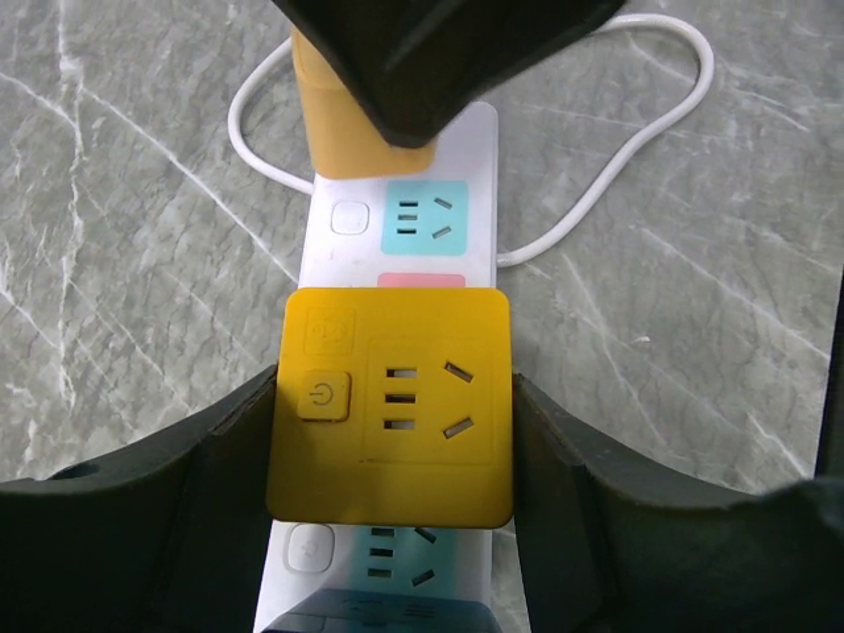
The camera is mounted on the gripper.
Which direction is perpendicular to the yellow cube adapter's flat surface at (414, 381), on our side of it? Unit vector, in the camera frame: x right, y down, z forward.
[-0.06, -0.31, -0.95]
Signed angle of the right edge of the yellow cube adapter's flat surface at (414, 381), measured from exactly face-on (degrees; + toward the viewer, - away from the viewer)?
4
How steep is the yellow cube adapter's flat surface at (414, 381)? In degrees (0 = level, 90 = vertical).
4 deg
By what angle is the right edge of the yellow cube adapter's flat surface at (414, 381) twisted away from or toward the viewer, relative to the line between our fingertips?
Toward the viewer by 3 deg
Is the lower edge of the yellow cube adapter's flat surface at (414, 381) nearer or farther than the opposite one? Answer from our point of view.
Nearer
